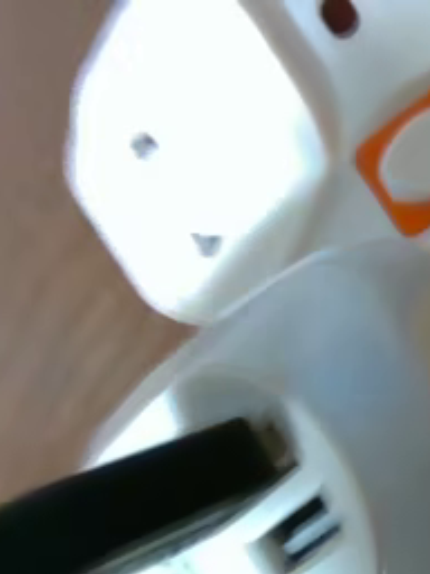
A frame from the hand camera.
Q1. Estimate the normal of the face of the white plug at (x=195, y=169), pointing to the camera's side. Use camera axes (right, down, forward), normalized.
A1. (-0.73, 0.14, -0.66)

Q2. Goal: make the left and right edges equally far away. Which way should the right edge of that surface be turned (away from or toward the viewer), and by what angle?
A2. turn it away from the viewer by 48°

